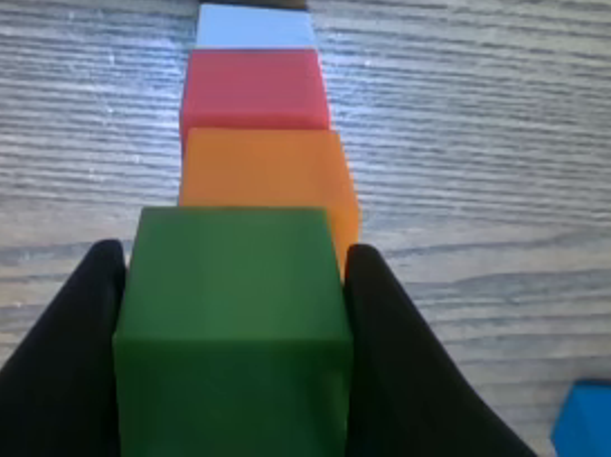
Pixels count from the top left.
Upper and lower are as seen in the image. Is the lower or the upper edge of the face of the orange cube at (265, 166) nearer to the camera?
lower
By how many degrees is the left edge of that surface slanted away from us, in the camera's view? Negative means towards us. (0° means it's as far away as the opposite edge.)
-2
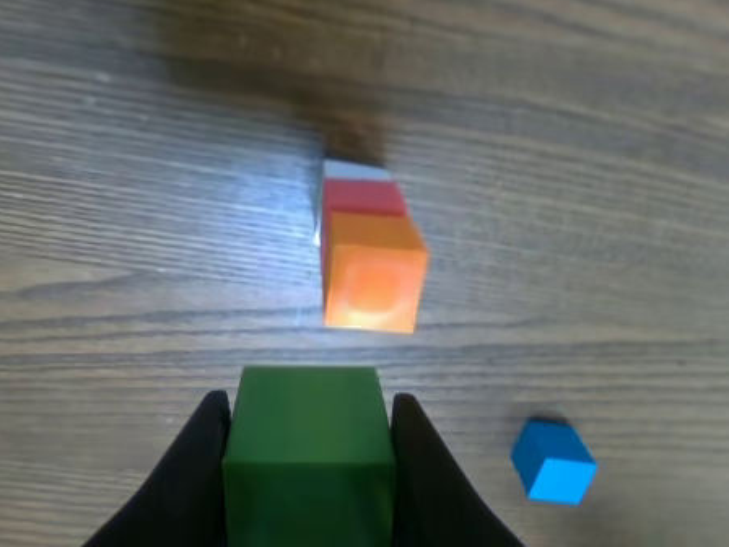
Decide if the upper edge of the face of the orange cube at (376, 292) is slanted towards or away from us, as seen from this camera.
towards
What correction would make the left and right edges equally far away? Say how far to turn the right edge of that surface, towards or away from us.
turn it 8° towards us
